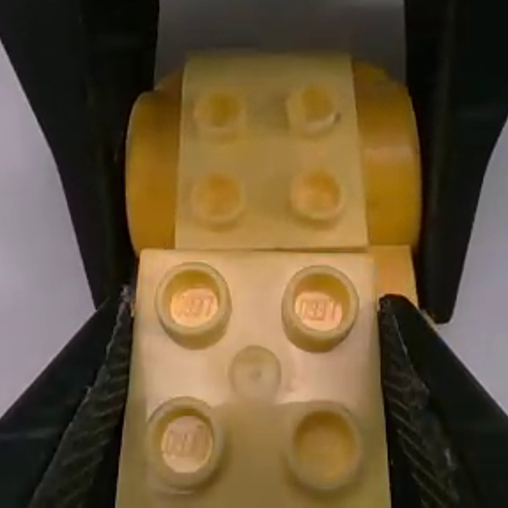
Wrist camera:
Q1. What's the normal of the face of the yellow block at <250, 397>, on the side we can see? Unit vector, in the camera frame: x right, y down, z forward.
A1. [0.01, -0.32, -0.95]

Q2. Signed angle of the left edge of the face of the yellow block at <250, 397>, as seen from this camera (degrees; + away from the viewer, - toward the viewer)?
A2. -1

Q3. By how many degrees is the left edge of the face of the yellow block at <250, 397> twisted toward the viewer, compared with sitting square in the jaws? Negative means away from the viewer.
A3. 0

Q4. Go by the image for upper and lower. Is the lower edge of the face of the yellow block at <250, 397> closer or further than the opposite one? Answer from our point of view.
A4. closer

